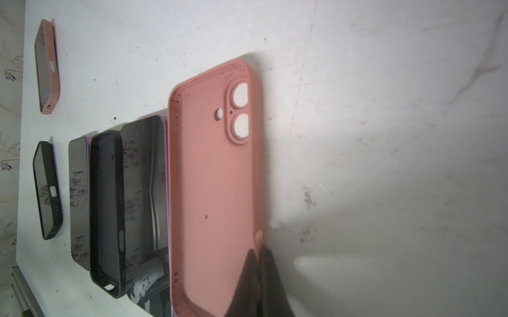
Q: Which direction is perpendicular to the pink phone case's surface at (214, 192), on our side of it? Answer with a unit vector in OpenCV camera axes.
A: x=-0.51, y=0.03, z=-0.86
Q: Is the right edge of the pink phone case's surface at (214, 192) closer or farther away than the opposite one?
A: Closer
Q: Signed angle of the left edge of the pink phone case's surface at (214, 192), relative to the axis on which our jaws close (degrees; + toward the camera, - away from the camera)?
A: -30
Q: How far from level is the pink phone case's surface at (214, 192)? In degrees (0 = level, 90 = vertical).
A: 2°
